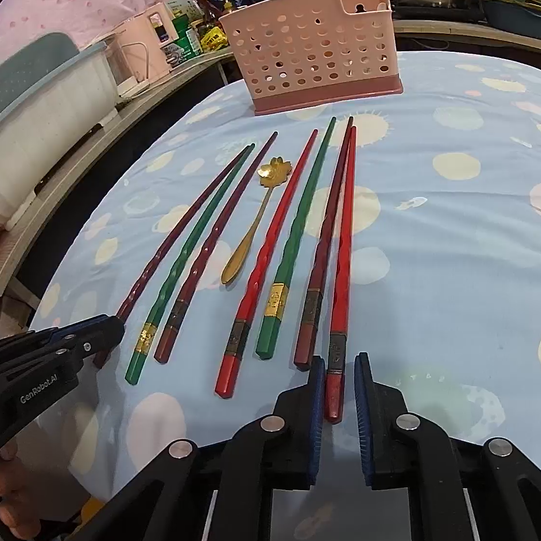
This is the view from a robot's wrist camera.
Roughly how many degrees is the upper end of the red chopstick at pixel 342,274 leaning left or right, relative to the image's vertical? 4° right
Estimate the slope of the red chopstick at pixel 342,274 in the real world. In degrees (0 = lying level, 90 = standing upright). 1°
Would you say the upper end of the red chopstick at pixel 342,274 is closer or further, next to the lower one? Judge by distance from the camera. Further
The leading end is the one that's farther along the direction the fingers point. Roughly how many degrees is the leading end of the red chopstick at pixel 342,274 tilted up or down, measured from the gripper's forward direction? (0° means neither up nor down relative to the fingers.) 42° up
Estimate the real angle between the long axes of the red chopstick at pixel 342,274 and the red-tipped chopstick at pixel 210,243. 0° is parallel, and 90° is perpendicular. 5°
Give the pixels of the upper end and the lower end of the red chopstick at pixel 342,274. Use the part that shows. 353,126 and 331,423
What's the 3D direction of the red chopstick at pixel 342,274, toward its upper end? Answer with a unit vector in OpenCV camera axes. [0.19, -0.80, 0.57]
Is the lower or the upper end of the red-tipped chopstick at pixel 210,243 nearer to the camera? Lower
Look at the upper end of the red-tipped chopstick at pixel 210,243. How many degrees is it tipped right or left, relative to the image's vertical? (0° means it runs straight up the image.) 27° right
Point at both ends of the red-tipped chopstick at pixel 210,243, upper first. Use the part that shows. 276,131 and 159,362
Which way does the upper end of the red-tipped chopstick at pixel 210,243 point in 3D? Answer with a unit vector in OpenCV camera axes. [0.28, -0.80, 0.54]
